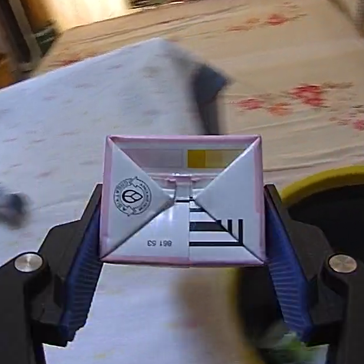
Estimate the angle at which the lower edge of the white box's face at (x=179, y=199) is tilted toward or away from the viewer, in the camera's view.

24 degrees toward

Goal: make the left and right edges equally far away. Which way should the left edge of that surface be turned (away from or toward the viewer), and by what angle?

Turn it 3 degrees toward the viewer

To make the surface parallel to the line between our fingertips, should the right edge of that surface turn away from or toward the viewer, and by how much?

Turn it 3 degrees away from the viewer

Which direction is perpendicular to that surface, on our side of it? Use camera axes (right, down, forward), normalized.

(-0.04, -0.45, -0.89)

